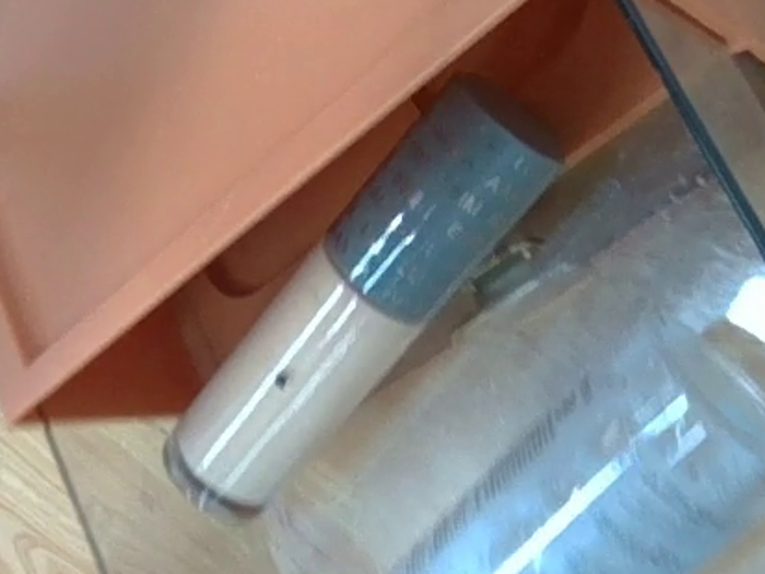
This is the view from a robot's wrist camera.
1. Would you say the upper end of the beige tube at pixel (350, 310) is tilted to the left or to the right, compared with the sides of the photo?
Right.
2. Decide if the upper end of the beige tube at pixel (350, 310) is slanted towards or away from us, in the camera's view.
Towards.
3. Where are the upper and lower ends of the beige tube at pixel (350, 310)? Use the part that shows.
(516, 112) and (193, 498)
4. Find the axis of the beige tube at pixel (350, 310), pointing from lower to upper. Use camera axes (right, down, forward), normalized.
(0.61, -0.72, -0.33)
